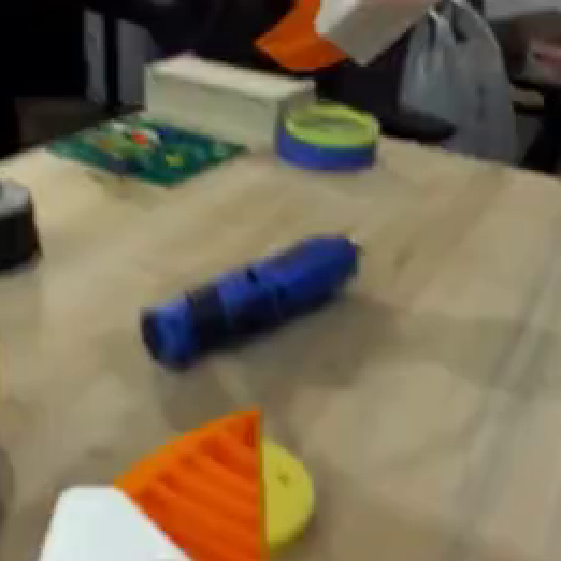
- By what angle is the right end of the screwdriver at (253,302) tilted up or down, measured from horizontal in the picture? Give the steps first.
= Ends: right (361,254); left (146,350)
Result: 24 degrees up
